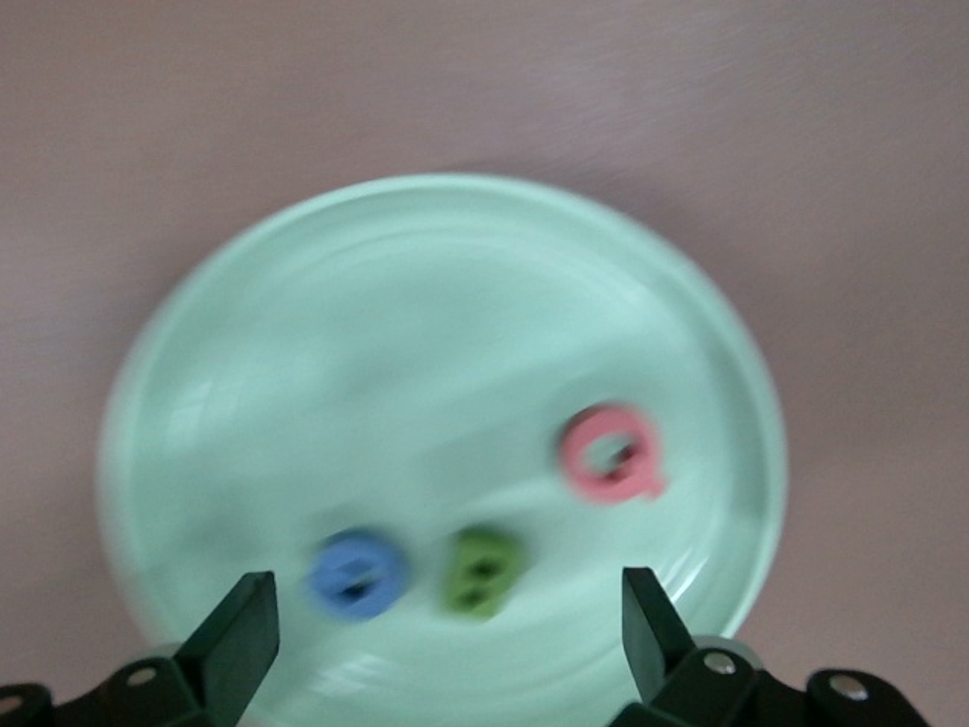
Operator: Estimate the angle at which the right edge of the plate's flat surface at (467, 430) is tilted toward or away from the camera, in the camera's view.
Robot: toward by 2 deg
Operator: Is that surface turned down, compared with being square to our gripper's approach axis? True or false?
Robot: true
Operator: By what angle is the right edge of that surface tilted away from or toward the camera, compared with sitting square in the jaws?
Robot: 0 deg
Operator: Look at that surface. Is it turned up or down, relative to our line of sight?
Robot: down
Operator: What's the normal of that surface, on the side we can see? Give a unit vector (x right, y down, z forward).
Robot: [0.00, 0.27, -0.96]
